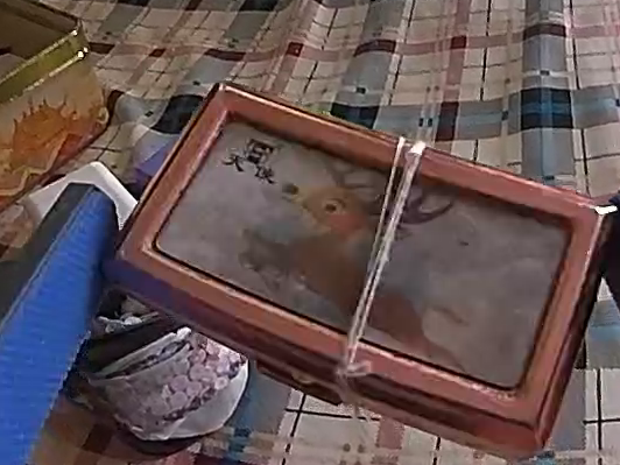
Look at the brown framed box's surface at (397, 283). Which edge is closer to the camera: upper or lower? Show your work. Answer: Normal (right, down, forward): x=-0.13, y=-0.38, z=-0.91
Result: Lower.
